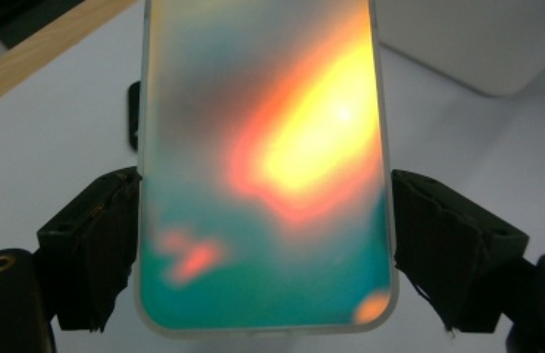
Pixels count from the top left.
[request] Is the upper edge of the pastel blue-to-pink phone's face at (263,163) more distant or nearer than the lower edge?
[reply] more distant
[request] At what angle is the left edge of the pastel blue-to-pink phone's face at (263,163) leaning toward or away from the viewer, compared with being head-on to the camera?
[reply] toward by 7°
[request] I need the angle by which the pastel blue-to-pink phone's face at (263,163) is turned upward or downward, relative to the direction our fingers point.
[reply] up by 25°
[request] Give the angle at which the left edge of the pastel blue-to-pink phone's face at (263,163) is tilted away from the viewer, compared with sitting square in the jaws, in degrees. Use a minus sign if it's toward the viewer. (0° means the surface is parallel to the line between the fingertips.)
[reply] -2
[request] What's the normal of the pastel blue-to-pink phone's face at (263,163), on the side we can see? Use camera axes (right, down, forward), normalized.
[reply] [0.15, -0.13, -0.98]
